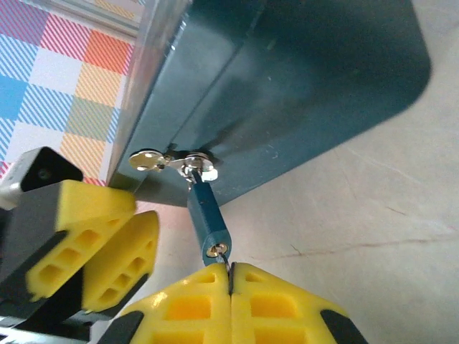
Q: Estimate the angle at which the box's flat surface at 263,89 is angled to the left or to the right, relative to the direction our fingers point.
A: right by 1 degree
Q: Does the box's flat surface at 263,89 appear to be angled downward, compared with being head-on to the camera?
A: yes
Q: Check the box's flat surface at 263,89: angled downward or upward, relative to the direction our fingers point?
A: down
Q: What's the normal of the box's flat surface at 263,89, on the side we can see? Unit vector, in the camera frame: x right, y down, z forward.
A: (0.02, 0.93, -0.38)
